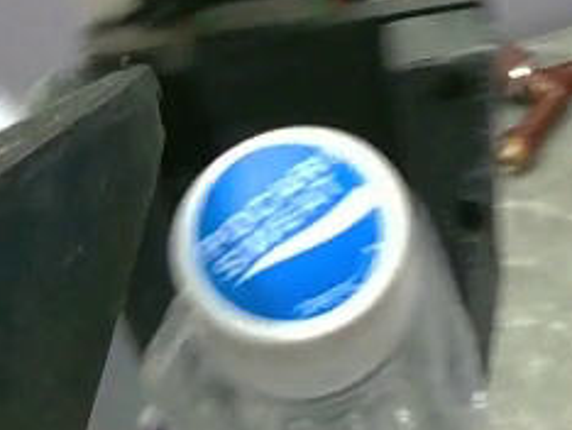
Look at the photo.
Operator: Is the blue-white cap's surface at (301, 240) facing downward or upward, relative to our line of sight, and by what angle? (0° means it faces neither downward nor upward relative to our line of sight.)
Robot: Upward by 18°.
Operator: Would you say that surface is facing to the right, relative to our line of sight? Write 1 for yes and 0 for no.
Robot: 0
